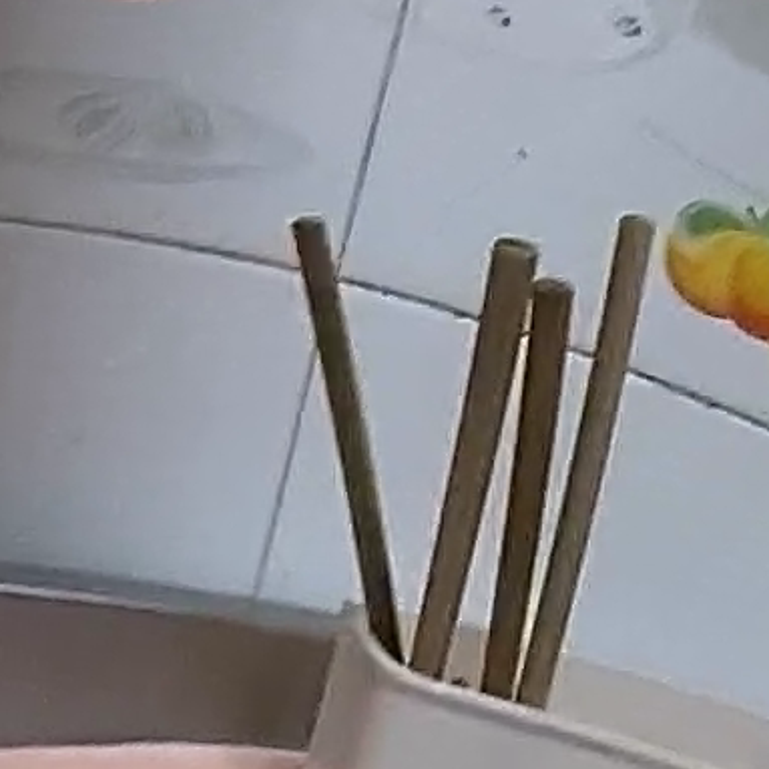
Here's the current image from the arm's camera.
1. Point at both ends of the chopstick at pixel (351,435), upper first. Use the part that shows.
(305,217) and (389,658)
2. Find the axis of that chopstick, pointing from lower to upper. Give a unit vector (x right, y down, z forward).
[-0.15, -0.98, -0.12]
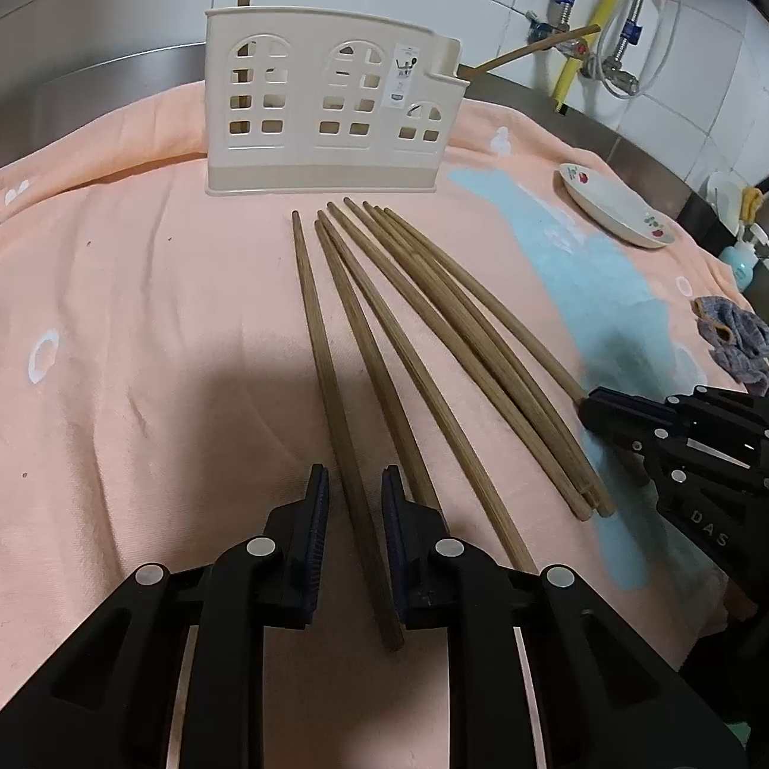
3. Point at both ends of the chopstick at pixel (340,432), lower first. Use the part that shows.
(394,650) and (292,211)
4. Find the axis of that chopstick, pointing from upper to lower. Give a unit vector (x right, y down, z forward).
[0.26, 0.83, -0.50]
